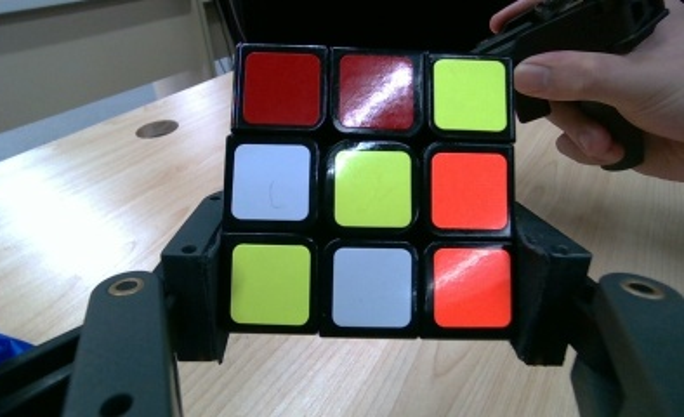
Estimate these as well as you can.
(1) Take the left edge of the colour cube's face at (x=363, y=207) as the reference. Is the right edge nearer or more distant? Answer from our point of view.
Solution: more distant
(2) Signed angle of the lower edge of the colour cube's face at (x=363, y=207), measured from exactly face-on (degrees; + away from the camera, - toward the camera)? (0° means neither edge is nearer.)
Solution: -3
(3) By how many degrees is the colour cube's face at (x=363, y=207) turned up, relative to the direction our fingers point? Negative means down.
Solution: 20
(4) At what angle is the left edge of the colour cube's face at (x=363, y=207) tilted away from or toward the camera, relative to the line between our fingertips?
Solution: 1° toward
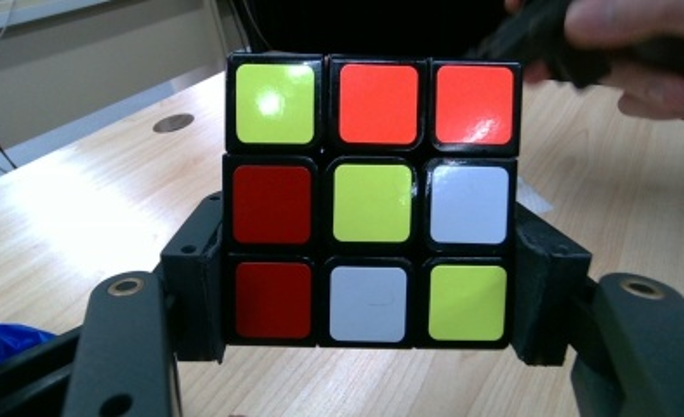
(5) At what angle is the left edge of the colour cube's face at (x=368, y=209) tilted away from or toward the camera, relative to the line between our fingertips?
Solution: 2° away
